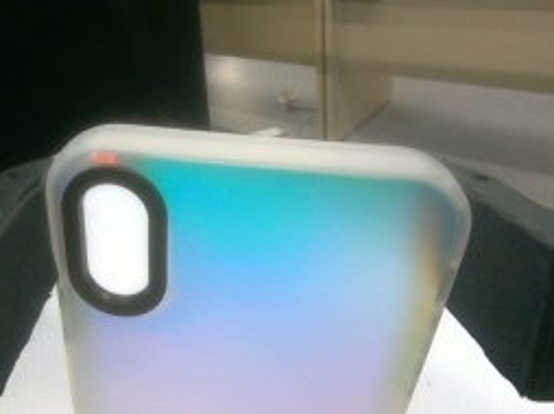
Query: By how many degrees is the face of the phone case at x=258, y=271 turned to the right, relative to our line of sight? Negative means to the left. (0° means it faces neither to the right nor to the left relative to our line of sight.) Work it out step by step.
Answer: Normal (right, down, forward): (0.09, 0.47, -0.88)
Result: 3
